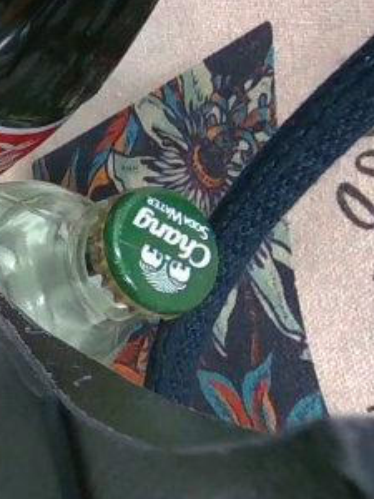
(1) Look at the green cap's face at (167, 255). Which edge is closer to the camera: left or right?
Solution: left
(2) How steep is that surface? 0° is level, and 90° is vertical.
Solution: 1°
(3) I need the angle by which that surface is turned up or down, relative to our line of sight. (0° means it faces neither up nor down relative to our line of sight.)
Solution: up by 15°
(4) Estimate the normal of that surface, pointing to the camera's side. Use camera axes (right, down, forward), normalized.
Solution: [0.64, -0.21, -0.74]
